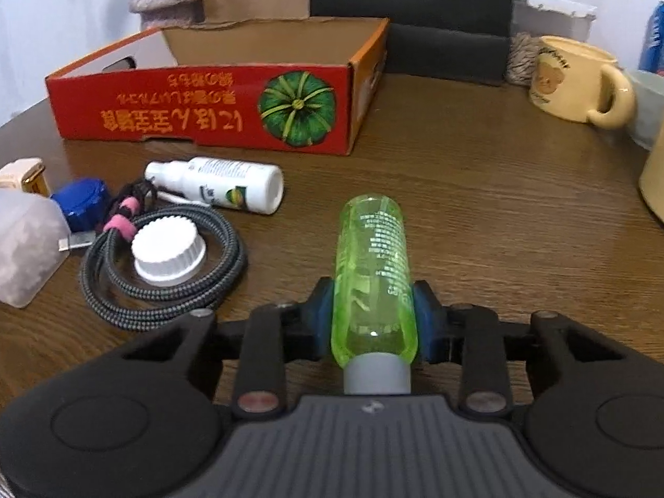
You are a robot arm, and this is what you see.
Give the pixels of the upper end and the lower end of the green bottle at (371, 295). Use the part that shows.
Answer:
(366, 195) and (376, 395)
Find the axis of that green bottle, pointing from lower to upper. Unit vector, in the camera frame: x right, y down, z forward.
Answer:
[0.04, -0.65, 0.76]
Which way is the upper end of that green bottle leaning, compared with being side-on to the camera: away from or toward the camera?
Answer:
Away
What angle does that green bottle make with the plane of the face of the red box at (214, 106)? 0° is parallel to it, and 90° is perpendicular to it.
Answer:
79 deg
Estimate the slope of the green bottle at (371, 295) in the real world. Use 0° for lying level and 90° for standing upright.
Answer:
2 deg
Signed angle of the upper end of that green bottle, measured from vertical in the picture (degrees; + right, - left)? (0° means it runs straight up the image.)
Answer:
-3
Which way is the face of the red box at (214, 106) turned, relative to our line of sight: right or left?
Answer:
Left
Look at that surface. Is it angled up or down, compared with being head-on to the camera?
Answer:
Down
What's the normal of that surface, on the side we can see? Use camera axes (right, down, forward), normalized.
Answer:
[-0.21, 0.70, -0.68]
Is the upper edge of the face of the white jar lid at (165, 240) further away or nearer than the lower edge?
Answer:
Further away
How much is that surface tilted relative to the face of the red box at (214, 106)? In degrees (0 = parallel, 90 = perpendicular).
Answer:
89 deg
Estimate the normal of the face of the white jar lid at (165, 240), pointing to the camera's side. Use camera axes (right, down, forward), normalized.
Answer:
[-0.03, -0.71, -0.71]
